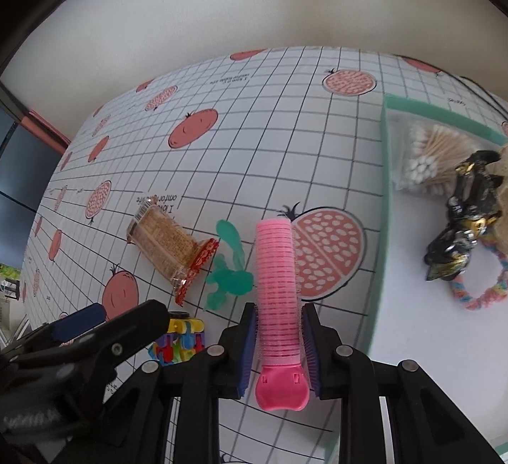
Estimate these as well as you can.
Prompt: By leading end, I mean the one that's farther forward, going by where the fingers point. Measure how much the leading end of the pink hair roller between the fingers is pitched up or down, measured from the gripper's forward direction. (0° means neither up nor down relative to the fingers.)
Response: 58 degrees up

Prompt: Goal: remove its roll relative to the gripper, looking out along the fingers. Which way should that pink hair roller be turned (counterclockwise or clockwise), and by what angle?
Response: Turn it 5 degrees clockwise

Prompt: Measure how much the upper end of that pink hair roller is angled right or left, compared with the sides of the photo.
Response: 4 degrees left

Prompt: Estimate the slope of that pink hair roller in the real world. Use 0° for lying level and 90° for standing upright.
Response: 1 degree

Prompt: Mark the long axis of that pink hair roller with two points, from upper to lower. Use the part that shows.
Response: (272, 217) and (286, 411)

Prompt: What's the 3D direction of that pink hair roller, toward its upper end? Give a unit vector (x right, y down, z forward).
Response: (-0.03, -0.92, 0.39)

